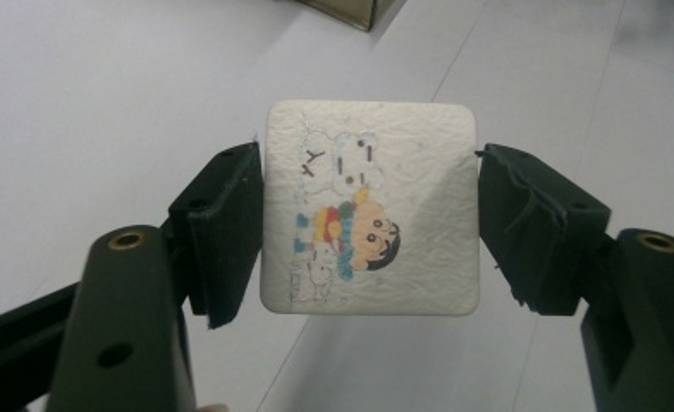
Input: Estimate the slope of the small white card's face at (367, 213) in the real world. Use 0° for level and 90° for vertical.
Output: 21°.
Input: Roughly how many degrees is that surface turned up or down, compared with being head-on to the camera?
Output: 6° up.
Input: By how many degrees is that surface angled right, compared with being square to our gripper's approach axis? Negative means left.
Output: 4
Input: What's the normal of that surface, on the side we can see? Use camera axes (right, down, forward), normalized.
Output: x=0.04, y=-0.12, z=-0.99
